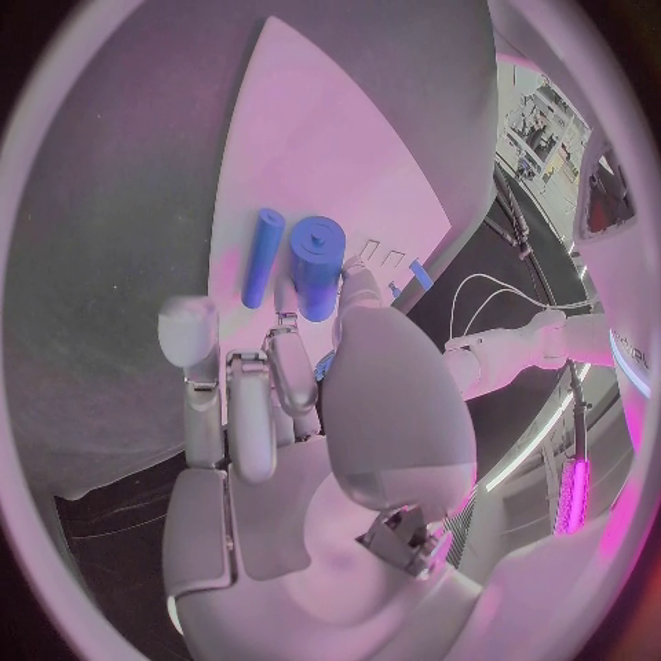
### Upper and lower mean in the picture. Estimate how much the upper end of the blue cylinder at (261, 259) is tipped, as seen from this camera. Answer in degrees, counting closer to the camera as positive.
37

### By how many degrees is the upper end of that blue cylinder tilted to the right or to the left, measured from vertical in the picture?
right by 16°

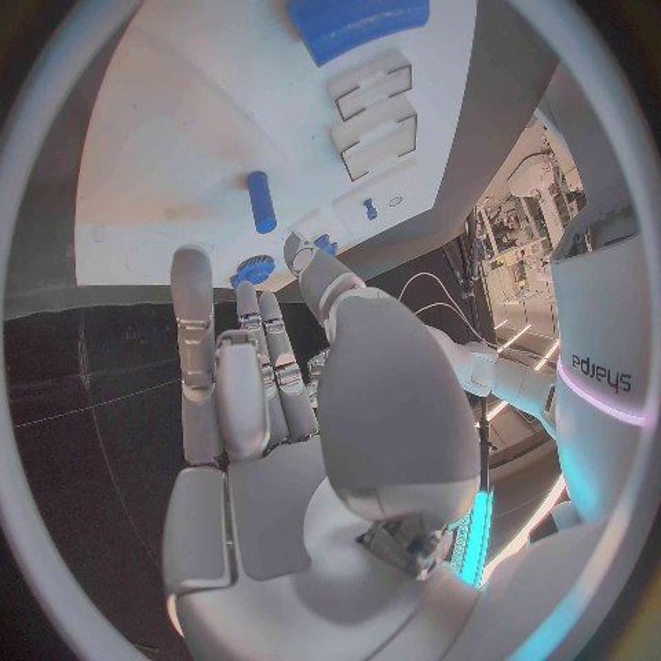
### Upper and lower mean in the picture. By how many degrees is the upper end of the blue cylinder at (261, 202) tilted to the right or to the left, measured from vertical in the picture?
left by 12°

